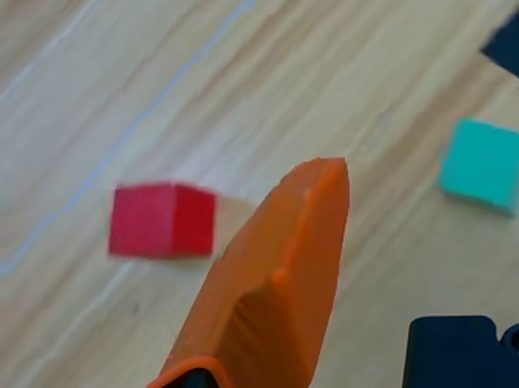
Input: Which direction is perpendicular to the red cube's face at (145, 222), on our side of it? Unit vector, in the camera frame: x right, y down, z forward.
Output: (-0.50, -0.12, -0.85)
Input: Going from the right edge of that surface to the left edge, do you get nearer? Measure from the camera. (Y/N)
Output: N
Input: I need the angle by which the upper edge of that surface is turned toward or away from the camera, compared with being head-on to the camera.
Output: 7° away
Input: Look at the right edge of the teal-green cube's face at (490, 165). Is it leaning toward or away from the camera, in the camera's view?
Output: toward
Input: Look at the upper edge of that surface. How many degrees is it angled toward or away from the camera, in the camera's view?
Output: 13° away
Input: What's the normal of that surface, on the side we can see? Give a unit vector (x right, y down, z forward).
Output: (-0.47, -0.19, -0.86)
